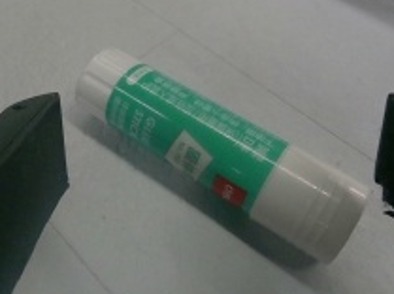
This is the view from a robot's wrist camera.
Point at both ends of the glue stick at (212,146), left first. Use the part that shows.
(84,69) and (352,230)
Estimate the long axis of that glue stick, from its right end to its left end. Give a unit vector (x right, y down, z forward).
(-0.84, -0.51, 0.21)
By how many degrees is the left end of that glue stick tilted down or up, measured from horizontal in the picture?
up by 31 degrees
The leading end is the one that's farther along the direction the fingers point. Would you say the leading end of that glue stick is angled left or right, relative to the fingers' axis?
left
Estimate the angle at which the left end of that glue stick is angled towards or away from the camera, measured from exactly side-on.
away by 12 degrees
